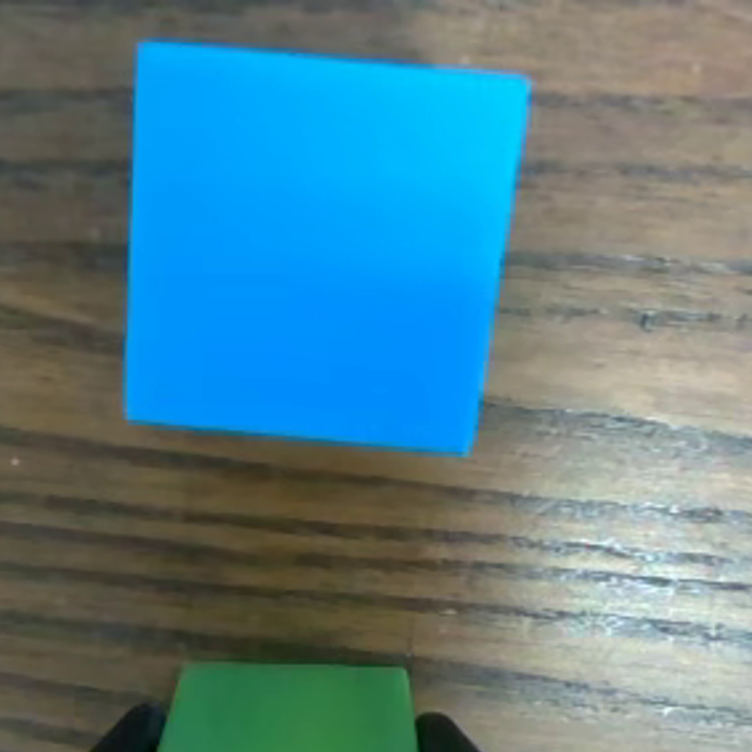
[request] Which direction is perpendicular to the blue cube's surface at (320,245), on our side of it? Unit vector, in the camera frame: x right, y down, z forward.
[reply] x=0.01, y=0.16, z=-0.99
